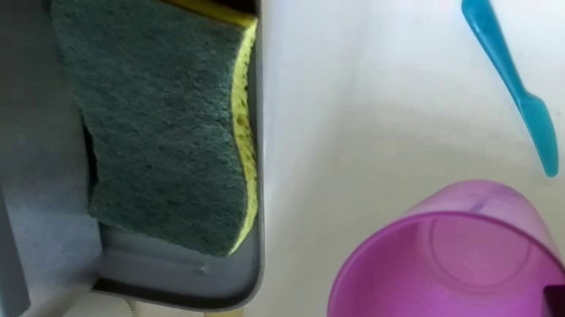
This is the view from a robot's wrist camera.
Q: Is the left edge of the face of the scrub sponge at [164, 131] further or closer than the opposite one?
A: Further.
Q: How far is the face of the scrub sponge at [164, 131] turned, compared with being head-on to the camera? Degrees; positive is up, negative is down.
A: -25
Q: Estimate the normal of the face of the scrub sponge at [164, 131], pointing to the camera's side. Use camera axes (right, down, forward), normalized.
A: [-0.32, 0.39, -0.86]
